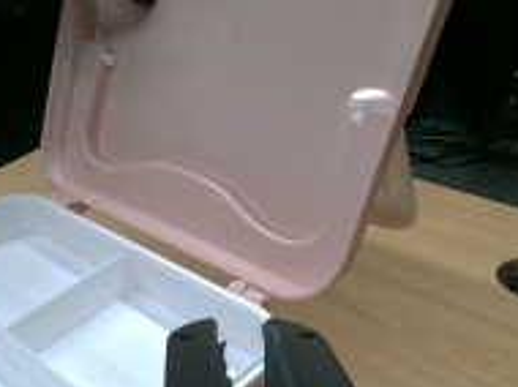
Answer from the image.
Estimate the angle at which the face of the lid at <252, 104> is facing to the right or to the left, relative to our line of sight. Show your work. Normal (right, down, forward): [-0.58, -0.07, -0.81]
Result: 37 degrees to the left
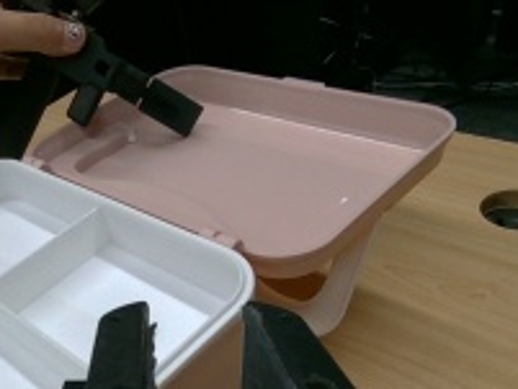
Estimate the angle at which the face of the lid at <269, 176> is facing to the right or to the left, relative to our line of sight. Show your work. Normal (right, down, forward): [-0.04, -0.83, -0.55]
Result: 3 degrees to the left
